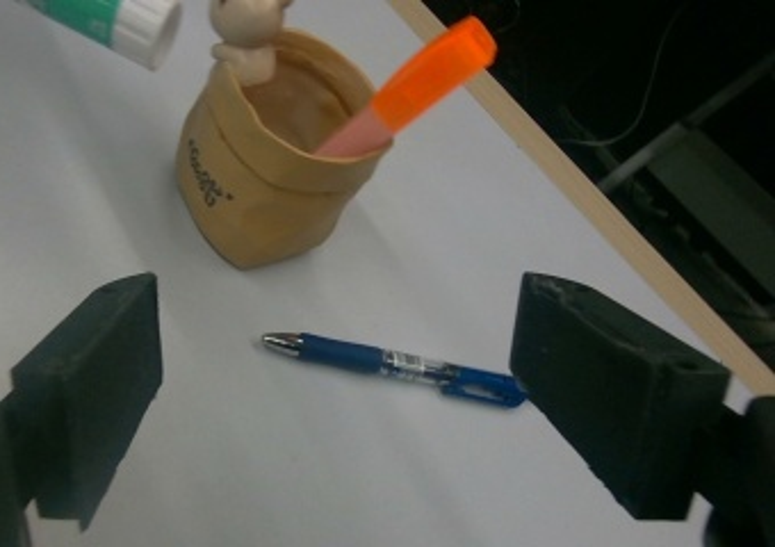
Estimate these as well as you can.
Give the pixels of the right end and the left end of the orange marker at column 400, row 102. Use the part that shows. column 487, row 31 and column 324, row 164
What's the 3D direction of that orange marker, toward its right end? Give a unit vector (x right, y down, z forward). (0.76, -0.43, -0.49)
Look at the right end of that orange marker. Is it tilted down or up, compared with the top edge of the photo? Up
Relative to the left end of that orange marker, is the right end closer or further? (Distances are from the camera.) Closer
